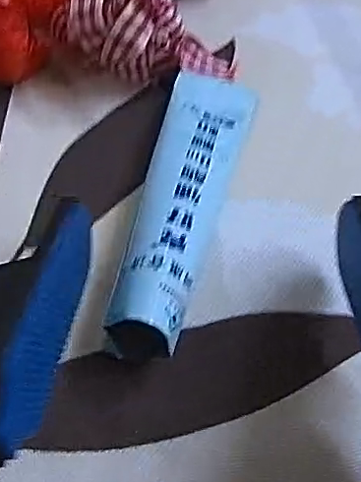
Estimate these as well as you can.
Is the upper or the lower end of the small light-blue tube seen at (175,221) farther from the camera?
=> The upper end.
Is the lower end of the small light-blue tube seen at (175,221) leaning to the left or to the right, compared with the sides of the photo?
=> To the left.
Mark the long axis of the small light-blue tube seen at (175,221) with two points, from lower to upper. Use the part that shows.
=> (131,363) and (219,77)
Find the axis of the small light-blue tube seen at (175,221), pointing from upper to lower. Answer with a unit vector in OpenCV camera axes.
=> x=-0.22, y=0.75, z=-0.63
